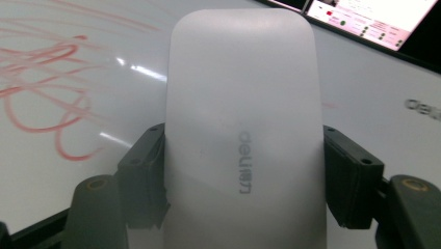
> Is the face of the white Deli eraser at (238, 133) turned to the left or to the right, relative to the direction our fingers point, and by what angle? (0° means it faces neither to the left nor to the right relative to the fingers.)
to the left by 2 deg
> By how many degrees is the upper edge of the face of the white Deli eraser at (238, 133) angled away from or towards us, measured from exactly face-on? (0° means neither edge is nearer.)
away from us by 5 deg
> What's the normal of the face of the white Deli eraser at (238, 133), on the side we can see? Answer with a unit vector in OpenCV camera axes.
(-0.03, -0.12, -0.99)
